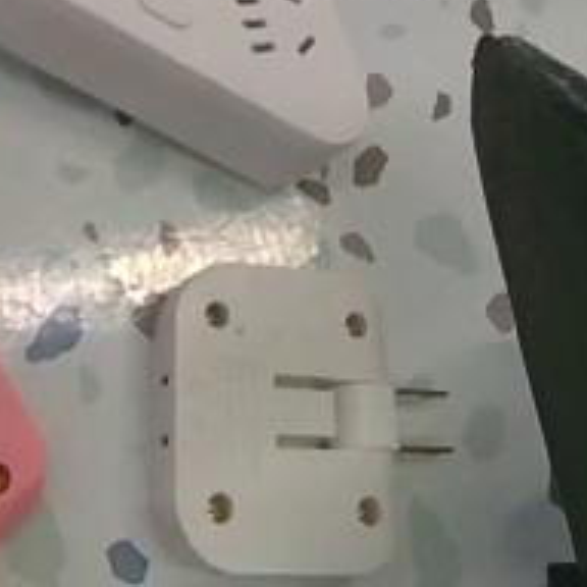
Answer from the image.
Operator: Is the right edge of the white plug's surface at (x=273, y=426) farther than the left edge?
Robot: Yep.
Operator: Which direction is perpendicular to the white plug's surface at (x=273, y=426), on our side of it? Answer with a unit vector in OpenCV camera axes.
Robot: (0.43, -0.19, -0.88)
